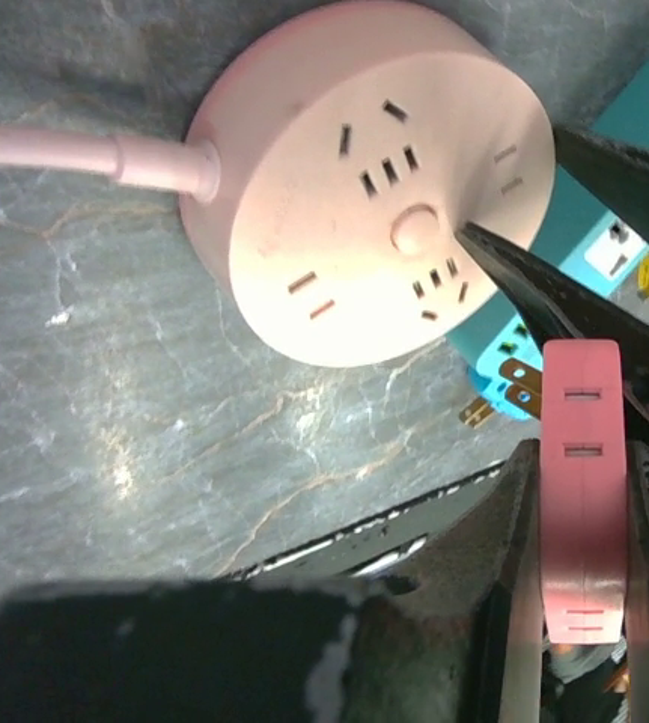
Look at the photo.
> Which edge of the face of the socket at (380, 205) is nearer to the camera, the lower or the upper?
Upper.
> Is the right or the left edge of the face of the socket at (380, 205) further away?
Right.
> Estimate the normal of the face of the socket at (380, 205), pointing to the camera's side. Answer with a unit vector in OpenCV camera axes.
[0.45, 0.65, -0.61]
